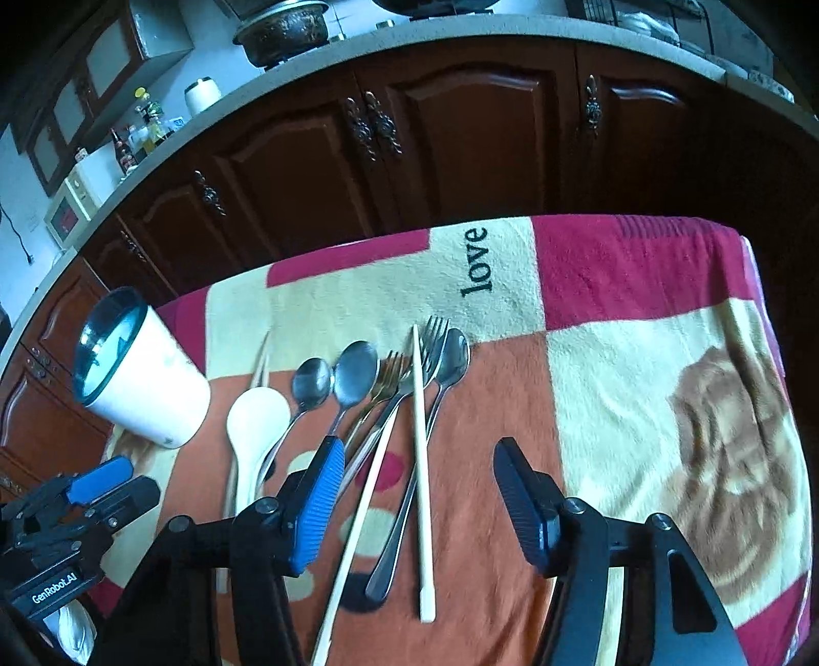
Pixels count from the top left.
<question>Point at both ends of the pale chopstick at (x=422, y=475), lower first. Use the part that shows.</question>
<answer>(x=429, y=622) and (x=415, y=324)</answer>
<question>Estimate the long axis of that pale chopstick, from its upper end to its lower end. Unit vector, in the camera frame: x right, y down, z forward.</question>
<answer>[0.03, 0.78, -0.63]</answer>
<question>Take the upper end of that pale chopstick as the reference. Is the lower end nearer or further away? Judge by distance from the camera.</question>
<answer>Nearer</answer>
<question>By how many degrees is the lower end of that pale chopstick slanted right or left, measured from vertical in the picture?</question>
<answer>Right by 3°</answer>
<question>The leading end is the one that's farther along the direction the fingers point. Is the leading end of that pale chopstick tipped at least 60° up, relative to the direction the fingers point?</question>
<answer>No</answer>
